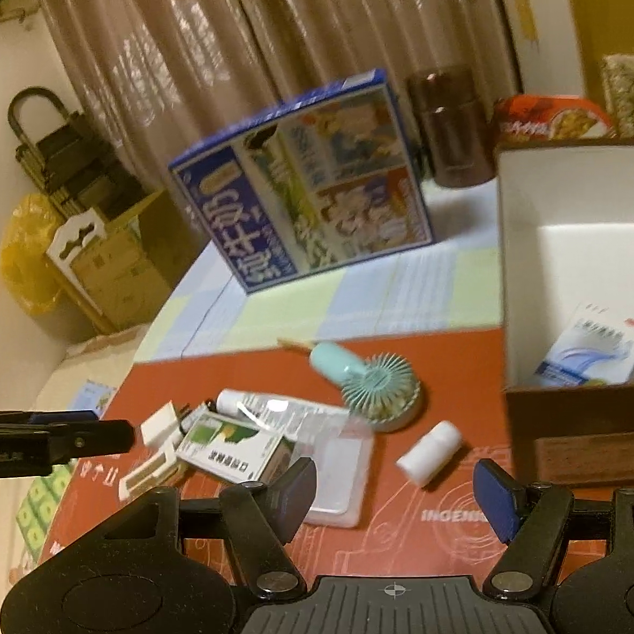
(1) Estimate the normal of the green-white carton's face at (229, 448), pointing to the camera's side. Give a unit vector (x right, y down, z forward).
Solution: (-0.38, -0.74, -0.55)
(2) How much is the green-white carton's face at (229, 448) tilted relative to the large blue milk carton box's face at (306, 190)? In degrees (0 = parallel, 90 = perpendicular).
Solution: 87°.
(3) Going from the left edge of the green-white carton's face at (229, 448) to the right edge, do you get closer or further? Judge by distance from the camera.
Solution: Closer.
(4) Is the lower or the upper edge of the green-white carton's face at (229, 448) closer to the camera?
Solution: The lower edge.
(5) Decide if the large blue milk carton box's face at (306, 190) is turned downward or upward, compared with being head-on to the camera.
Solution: Downward.
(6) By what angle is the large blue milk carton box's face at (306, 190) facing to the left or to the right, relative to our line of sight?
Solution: 10° to the left.
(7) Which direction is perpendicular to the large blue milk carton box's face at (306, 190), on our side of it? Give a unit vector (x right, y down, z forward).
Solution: (-0.12, 0.67, -0.73)
